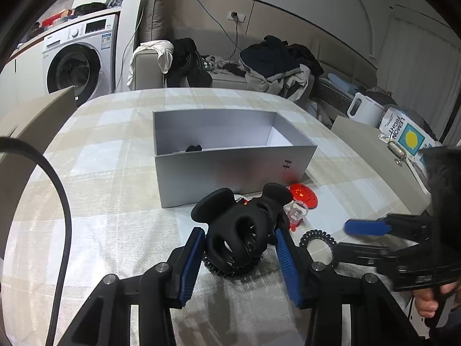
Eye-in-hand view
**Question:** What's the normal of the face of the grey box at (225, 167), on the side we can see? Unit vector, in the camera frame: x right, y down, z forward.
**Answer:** [0.37, 0.63, -0.68]

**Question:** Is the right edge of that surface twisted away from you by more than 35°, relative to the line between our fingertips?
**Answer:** No

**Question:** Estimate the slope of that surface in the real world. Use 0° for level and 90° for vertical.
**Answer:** 89°

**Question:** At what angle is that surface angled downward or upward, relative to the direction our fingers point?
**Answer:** 32° down

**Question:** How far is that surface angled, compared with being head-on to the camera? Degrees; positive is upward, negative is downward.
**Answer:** -41

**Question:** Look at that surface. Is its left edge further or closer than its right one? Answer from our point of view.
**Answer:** Closer

